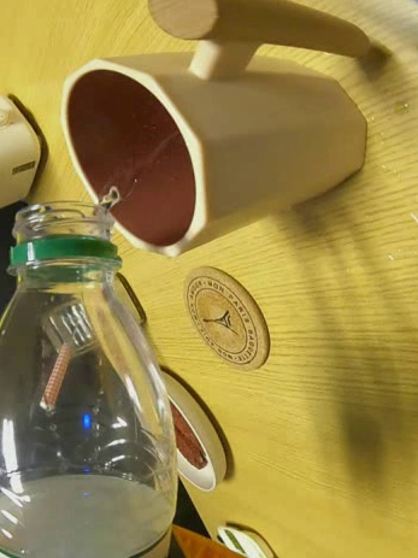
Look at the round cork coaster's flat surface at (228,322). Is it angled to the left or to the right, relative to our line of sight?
Left
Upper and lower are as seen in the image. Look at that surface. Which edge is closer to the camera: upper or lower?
The upper edge
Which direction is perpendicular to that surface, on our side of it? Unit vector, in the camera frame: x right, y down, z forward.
(-0.76, 0.43, -0.49)
